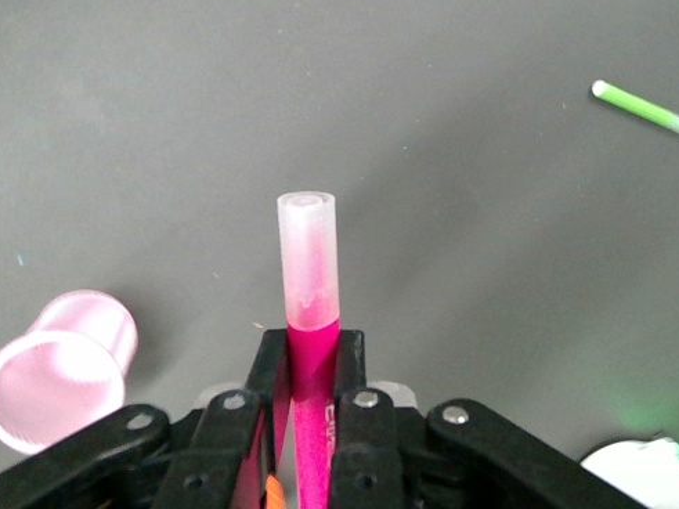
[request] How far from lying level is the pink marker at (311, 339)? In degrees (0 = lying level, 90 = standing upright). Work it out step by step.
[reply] Ends: lower (316, 508); upper (306, 192)
Axis, upper to lower (right, down, forward): (0.02, 0.96, 0.27)
Up: (0.22, 0.25, -0.94)
Result: 0°
